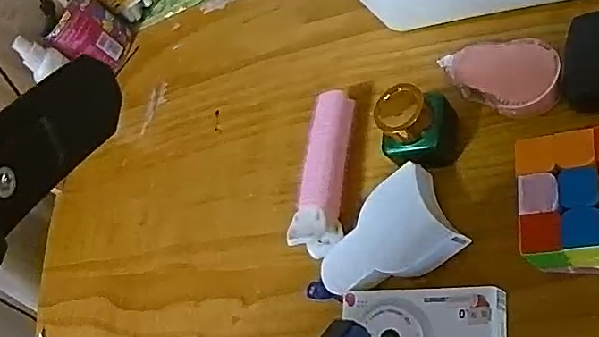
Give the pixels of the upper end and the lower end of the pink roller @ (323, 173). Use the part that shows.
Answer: (338, 89) and (313, 258)
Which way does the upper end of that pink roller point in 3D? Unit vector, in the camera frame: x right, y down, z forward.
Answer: (0.16, -0.89, 0.43)
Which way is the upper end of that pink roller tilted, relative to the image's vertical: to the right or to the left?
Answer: To the right.
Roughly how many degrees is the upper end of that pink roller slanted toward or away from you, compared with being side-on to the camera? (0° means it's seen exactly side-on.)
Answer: 26° away from me.
